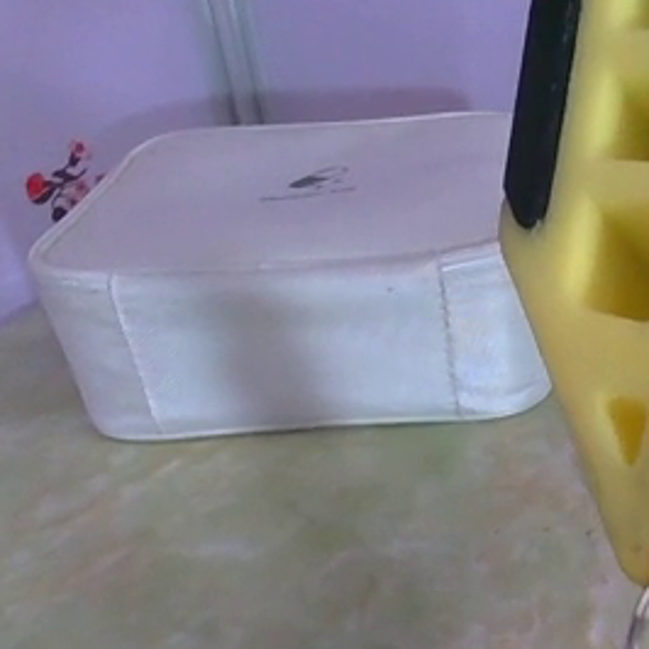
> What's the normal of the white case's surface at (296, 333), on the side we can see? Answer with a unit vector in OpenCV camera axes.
x=-0.18, y=0.42, z=-0.89
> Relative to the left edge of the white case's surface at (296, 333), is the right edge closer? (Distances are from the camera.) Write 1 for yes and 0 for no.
1
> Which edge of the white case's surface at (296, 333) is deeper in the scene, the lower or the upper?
lower
